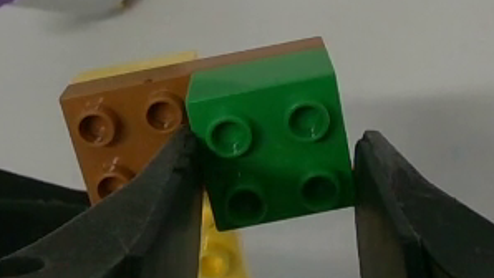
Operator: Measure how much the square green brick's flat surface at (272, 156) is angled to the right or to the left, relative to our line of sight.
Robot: to the left by 2 degrees
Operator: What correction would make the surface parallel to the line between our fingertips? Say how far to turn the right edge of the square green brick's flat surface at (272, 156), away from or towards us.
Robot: 0 degrees
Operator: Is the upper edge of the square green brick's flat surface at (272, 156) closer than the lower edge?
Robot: yes
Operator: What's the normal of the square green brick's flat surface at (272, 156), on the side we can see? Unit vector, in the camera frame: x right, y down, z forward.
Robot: [-0.06, 0.44, -0.90]
